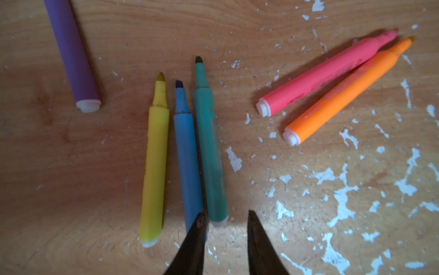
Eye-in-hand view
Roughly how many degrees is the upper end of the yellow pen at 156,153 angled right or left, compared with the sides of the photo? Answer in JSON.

{"direction": "right", "degrees": 4}

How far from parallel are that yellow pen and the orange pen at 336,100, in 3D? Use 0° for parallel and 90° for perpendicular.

49°

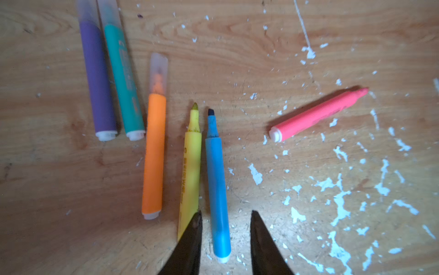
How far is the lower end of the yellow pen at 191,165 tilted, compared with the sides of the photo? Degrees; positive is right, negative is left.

-5

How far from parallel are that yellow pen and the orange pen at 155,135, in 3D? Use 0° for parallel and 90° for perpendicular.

4°

